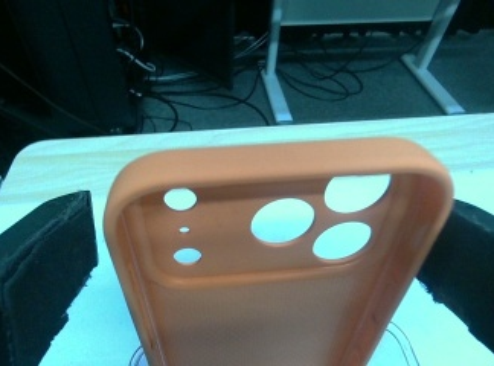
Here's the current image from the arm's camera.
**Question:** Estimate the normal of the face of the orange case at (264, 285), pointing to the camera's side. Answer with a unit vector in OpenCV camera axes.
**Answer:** (0.15, 0.57, -0.81)

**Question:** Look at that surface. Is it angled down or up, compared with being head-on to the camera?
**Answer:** Down.

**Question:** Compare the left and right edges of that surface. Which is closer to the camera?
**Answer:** Left.

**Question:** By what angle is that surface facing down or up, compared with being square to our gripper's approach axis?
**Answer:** Down by 18 deg.

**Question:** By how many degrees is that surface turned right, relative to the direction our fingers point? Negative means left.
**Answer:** 6

